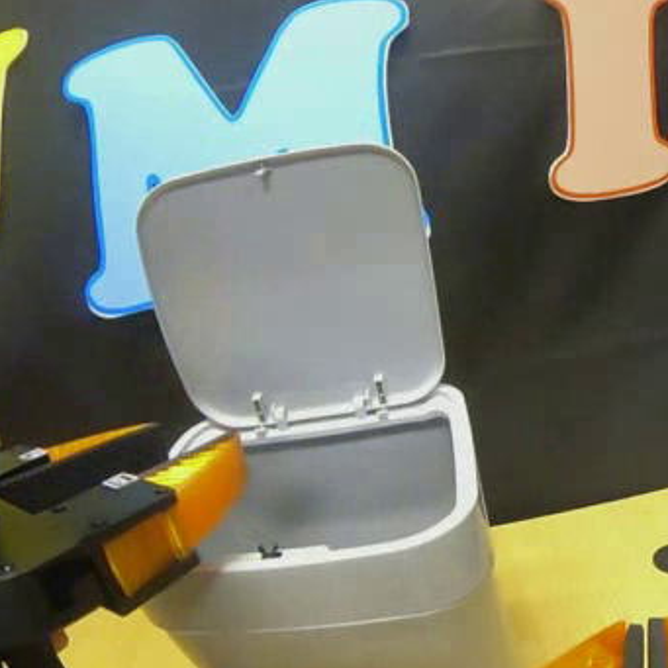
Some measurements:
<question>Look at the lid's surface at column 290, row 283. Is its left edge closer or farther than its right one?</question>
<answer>farther</answer>
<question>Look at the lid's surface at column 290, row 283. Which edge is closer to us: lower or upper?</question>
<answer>upper</answer>
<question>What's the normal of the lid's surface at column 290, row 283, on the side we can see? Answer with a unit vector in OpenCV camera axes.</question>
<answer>(-0.11, 0.38, -0.92)</answer>
